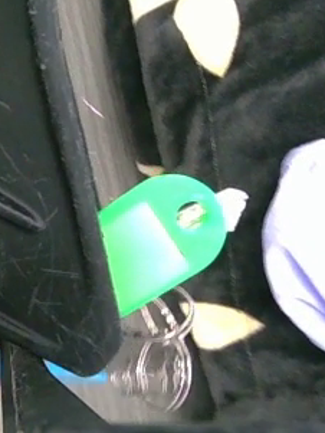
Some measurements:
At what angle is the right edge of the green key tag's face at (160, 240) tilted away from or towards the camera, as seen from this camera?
10° away from the camera
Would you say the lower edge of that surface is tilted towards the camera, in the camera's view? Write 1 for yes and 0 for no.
0
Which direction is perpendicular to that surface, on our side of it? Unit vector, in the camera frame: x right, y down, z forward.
[0.17, 0.31, -0.94]
